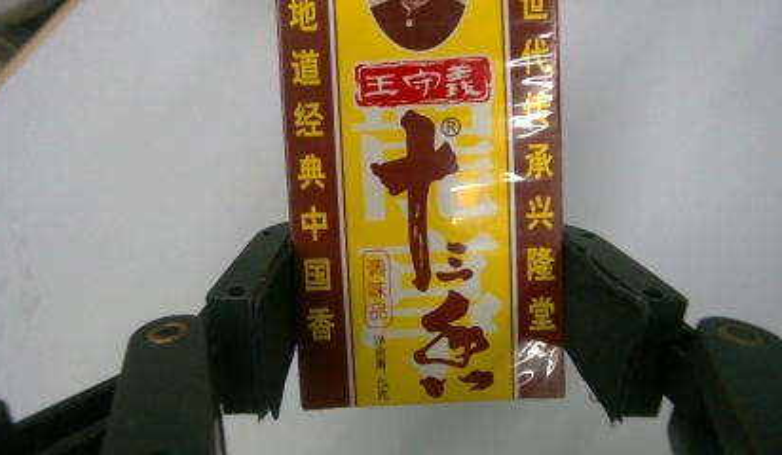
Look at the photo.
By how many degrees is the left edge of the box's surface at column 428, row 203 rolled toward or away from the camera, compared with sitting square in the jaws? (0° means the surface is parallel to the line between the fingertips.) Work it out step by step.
Normal (right, down, forward): [0.03, 0.11, -0.99]
Line between the fingertips: [1.00, 0.00, 0.03]
Result: 0°
